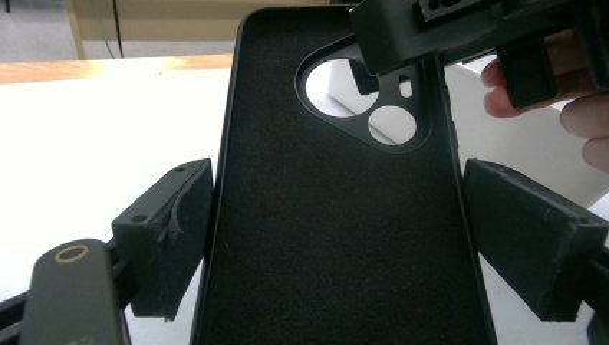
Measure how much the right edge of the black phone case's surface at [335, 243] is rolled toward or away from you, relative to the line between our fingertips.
toward by 1 degree

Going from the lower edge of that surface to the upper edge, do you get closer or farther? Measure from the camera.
farther

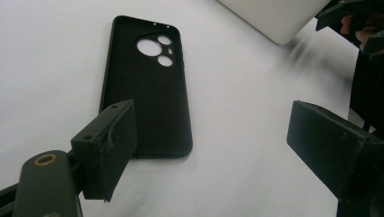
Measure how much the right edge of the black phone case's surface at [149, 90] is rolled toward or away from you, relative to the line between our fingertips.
away by 19 degrees

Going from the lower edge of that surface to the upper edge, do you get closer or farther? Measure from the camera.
farther

